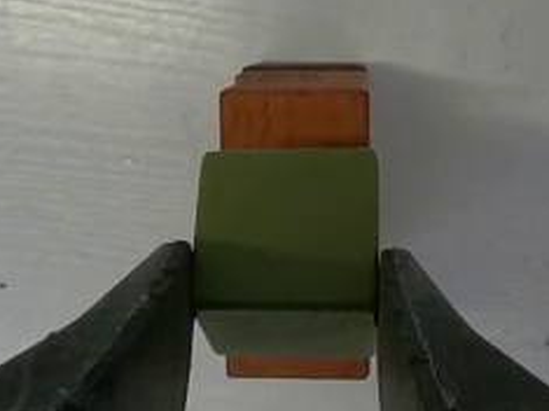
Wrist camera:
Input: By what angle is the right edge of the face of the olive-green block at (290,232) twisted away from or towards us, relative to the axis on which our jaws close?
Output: 2° away from us
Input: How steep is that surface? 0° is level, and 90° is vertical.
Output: 32°
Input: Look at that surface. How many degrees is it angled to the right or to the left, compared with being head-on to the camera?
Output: 0°
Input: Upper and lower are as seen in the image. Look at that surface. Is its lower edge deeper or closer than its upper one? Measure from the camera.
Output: closer
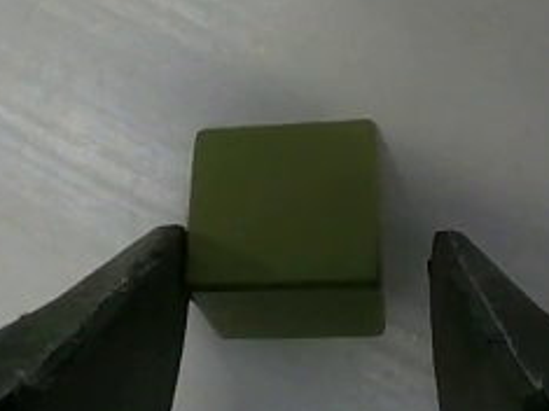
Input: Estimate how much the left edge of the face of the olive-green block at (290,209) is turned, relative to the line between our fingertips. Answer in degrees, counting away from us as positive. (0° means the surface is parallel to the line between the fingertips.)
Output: 5
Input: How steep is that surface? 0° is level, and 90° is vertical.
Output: 37°
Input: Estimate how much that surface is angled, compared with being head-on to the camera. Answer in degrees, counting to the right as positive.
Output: -9
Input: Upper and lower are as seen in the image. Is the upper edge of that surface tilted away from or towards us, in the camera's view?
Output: away from us
